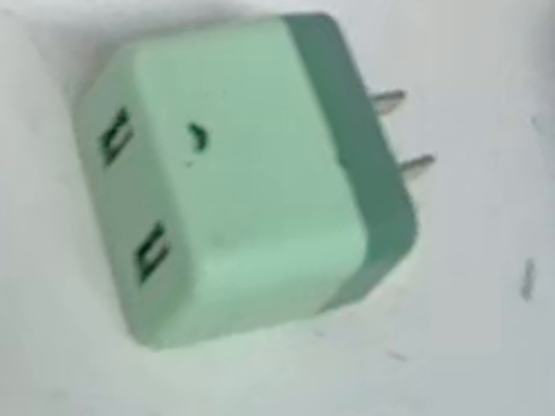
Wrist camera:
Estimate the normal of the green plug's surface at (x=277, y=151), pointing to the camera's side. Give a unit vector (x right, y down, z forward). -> x=0.44, y=-0.42, z=-0.80
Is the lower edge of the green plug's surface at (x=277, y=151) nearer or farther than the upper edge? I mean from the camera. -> nearer
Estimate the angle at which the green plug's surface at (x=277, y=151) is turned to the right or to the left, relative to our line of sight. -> 29° right
